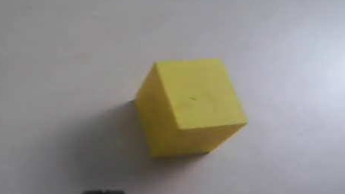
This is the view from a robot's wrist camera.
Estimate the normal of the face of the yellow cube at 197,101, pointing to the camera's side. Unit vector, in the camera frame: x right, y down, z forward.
[0.39, -0.51, -0.77]
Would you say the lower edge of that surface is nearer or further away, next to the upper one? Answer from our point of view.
nearer
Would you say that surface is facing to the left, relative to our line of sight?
no
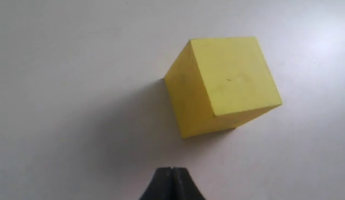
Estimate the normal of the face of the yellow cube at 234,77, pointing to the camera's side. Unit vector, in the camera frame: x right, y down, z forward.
[0.34, -0.39, -0.85]
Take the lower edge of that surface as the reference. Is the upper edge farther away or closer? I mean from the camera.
farther away
